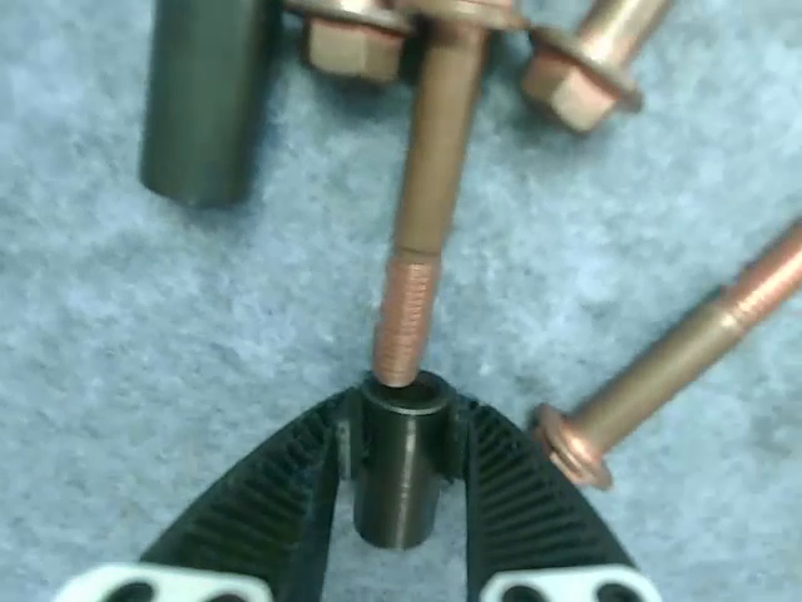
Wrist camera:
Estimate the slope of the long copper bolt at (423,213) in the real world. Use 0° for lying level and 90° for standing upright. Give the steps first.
Ends: lower (392,386); upper (458,20)
Axis, upper to lower (right, down, forward): x=-0.15, y=0.89, z=0.43
Up: x=-0.05, y=0.41, z=-0.91
Result: 1°
